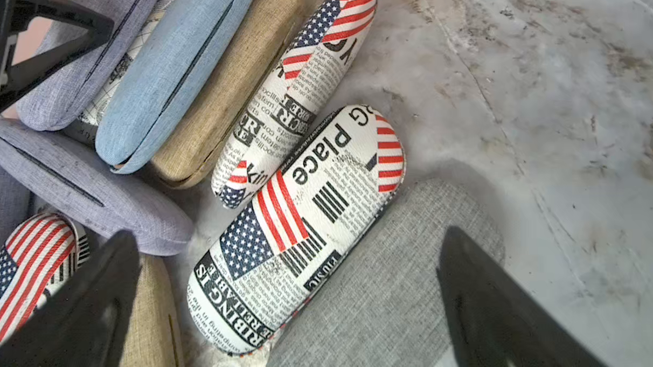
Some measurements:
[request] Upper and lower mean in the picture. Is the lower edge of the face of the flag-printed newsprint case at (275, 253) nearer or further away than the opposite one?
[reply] Further away.
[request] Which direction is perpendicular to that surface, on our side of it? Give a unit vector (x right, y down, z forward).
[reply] (-0.01, 0.20, -0.98)
